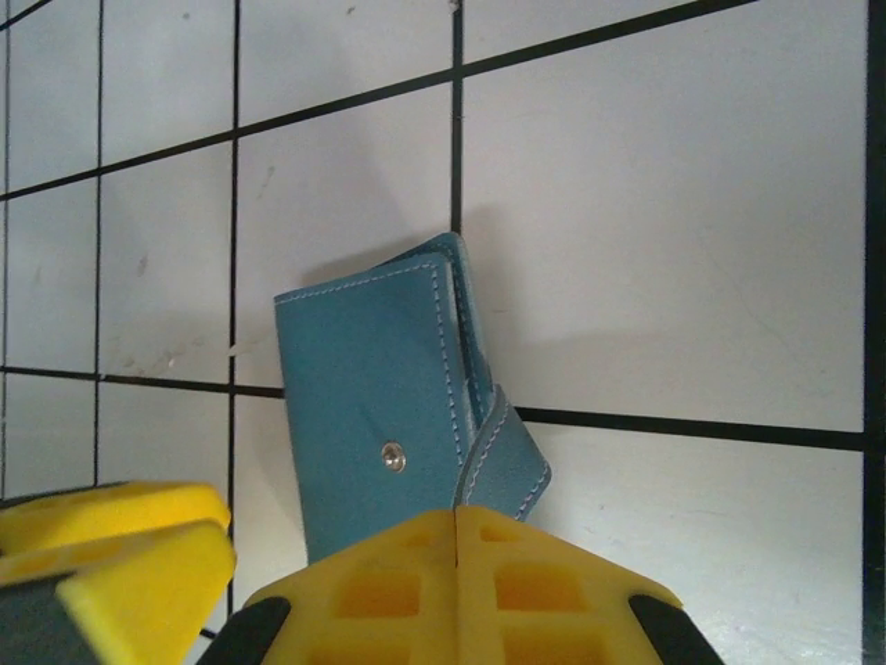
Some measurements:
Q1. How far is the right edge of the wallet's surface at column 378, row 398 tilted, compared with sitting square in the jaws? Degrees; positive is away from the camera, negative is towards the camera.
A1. -35

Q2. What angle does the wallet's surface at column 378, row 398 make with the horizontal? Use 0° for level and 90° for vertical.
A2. 7 degrees.

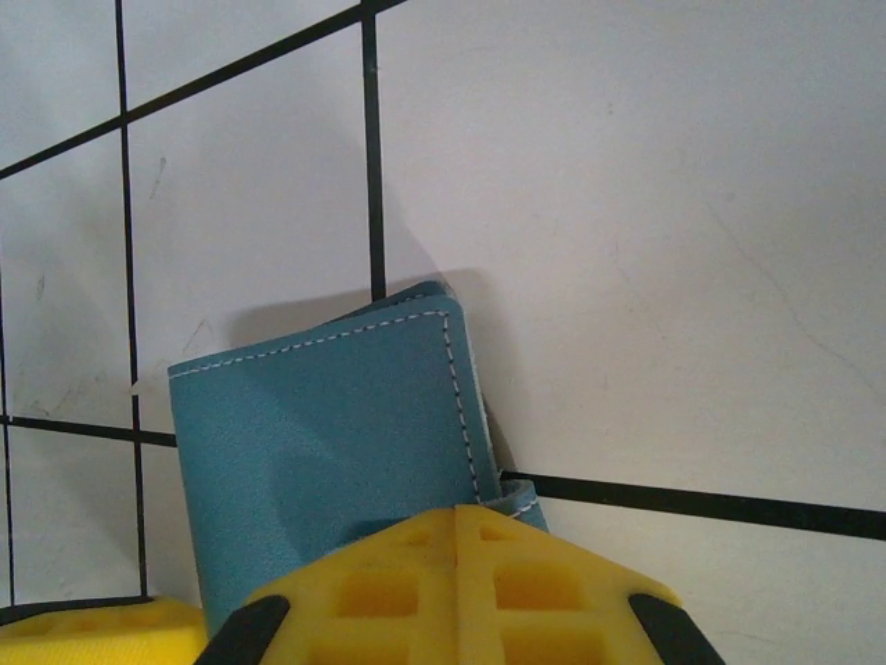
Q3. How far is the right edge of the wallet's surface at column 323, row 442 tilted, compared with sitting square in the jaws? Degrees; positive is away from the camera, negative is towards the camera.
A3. -23

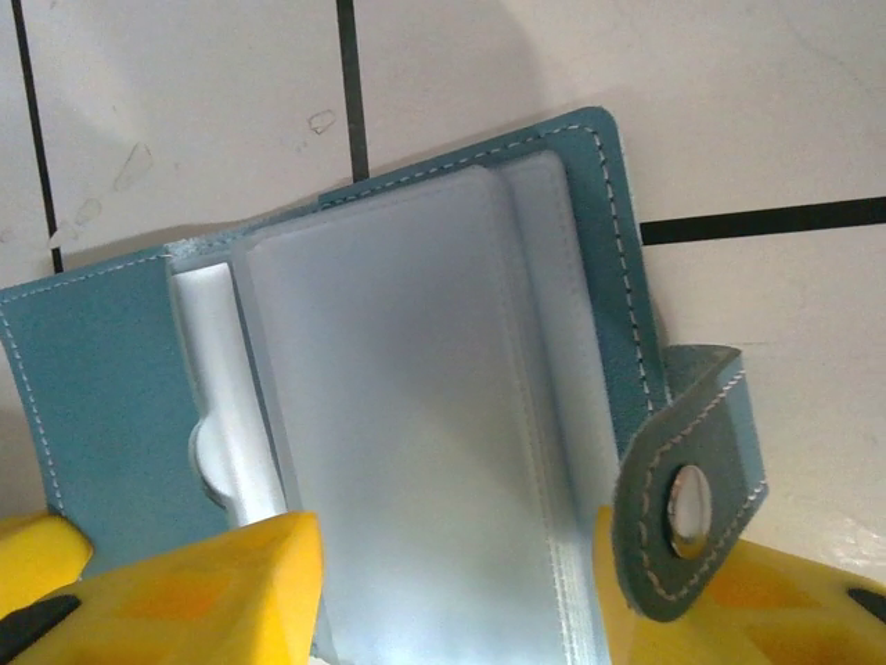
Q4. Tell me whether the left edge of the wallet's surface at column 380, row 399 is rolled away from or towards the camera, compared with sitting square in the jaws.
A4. Away from the camera.

